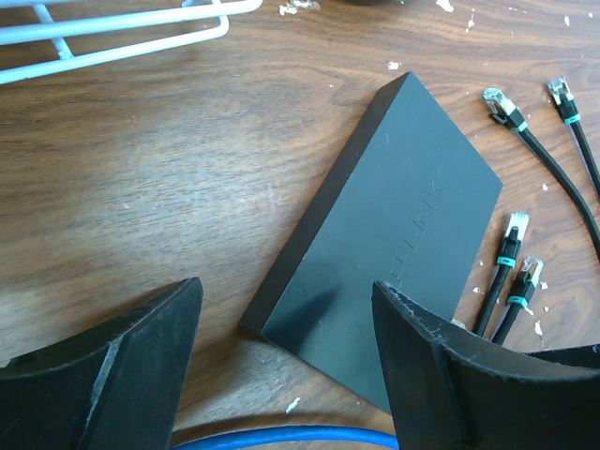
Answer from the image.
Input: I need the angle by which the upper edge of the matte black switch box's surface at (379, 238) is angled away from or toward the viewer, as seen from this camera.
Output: Away from the viewer by 3°.
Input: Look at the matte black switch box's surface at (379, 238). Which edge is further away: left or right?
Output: The right edge.
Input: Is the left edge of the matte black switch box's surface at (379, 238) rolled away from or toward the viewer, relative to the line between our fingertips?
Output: Toward the viewer.
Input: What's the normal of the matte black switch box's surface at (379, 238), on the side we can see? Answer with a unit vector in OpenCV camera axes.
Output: [0.49, -0.07, -0.87]
